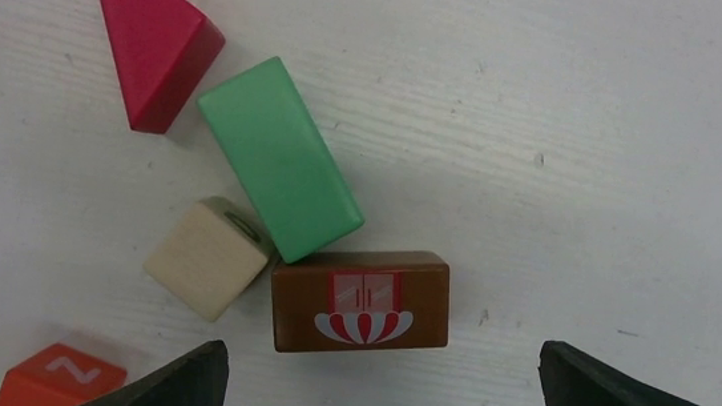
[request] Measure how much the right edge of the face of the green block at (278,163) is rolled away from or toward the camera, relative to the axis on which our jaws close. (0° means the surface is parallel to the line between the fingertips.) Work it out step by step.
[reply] Normal (right, down, forward): (0.03, 0.07, -1.00)
Line between the fingertips: (1.00, 0.00, -0.06)
Result: away by 5 deg
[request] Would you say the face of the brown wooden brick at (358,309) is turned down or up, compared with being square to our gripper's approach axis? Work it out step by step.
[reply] Normal (right, down, forward): (0.04, 0.07, -1.00)
Fingers: (0.04, -0.67, 0.74)
Result: up
